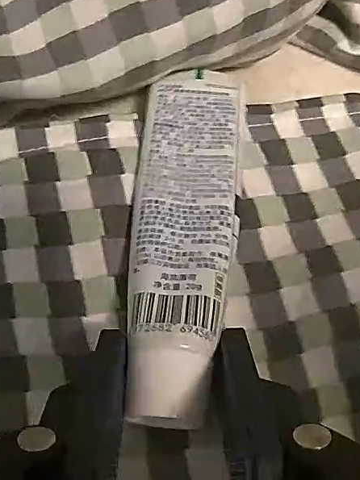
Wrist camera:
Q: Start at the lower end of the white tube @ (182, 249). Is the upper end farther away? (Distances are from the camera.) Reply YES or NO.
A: YES
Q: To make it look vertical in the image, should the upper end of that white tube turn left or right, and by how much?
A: Turn it left by 5°.
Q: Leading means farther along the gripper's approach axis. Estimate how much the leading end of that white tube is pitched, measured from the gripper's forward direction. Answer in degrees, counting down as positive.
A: -47
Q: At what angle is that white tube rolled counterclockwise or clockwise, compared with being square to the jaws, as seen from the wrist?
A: Clockwise by 8°.
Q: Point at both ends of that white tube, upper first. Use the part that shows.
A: (198, 70) and (165, 427)
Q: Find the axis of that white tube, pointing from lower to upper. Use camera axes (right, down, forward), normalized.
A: (0.09, -0.90, 0.43)
